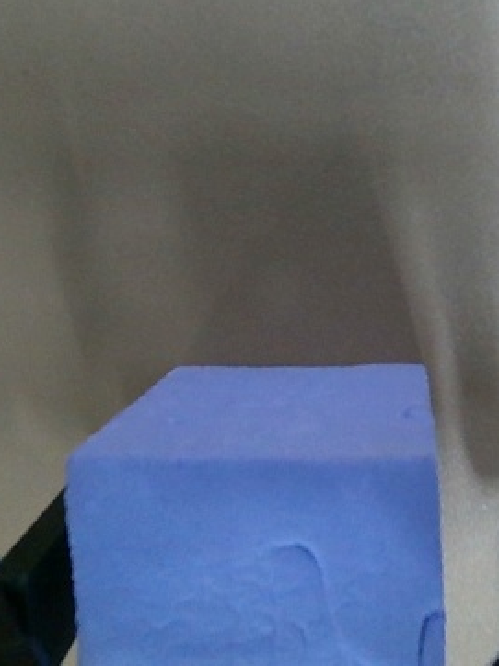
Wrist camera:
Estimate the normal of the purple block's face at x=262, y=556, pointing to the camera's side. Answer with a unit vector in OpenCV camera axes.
x=-0.21, y=0.16, z=-0.96

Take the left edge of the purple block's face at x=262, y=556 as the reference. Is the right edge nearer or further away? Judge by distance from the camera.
nearer

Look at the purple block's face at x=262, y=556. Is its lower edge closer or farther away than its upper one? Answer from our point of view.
farther away

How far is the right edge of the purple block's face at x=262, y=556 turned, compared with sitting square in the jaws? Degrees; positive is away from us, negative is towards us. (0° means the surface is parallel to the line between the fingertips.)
-4

